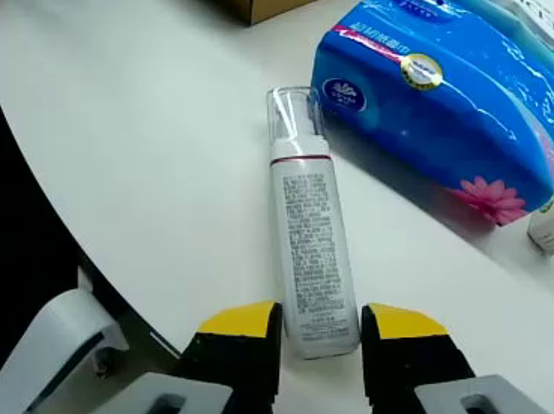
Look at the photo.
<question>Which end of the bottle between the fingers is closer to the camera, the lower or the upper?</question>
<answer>lower</answer>
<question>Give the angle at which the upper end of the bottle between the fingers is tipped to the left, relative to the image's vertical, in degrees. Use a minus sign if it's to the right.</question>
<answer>8</answer>
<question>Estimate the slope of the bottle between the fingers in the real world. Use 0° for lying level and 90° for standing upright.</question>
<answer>1°</answer>
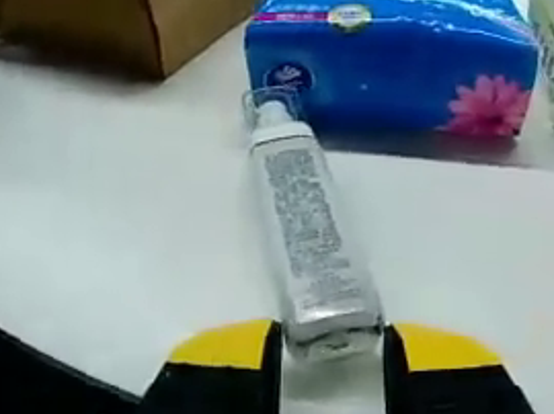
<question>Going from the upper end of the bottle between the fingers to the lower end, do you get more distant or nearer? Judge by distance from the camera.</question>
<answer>nearer</answer>
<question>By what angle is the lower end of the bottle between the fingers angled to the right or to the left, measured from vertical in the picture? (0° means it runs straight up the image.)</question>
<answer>right by 15°</answer>
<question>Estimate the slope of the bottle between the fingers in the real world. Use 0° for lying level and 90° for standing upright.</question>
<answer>2°</answer>
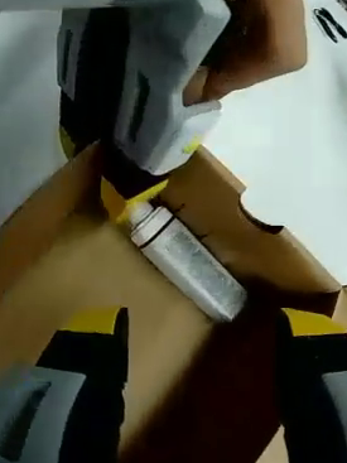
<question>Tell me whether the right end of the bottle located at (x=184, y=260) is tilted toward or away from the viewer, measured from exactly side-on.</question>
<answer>away</answer>
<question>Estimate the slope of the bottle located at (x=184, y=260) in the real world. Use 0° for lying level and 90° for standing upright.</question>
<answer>2°</answer>
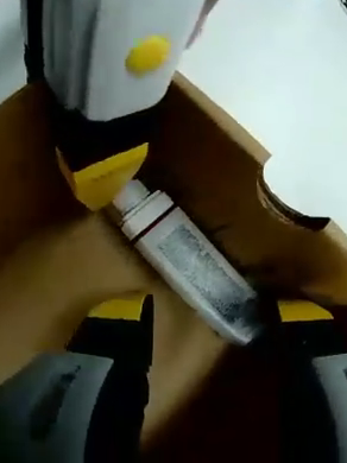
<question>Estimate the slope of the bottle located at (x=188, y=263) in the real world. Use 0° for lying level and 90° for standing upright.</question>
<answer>1°</answer>
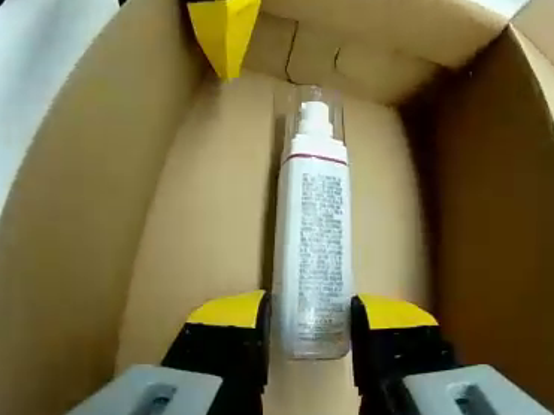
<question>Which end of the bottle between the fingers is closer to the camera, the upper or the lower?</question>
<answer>lower</answer>
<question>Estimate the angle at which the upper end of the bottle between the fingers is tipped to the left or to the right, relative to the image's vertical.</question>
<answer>right by 2°</answer>
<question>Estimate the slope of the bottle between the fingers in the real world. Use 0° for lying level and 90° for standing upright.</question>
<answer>1°</answer>
